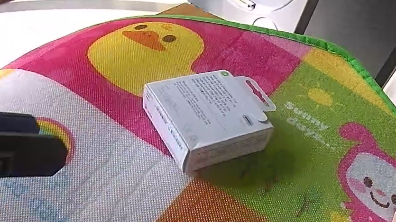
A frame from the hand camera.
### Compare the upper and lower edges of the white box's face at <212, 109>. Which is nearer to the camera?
lower

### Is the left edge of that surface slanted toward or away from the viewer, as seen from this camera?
toward

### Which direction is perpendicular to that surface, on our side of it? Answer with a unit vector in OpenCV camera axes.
[0.18, -0.72, -0.68]

